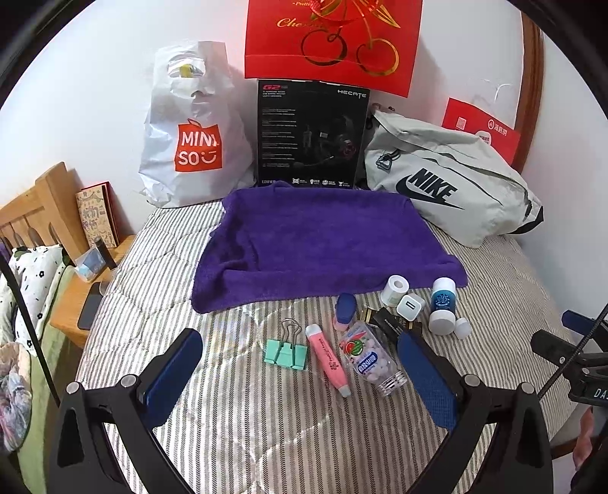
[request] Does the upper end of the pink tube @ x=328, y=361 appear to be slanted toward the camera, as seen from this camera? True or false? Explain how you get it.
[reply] Ends: upper x=309, y=324; lower x=348, y=396
Axis, lower to upper (right, down, forward): [-0.41, -0.63, 0.66]
Result: false
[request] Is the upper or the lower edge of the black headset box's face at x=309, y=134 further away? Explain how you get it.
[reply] Normal (right, down, forward): [0.07, 0.67, -0.74]
Result: the lower edge
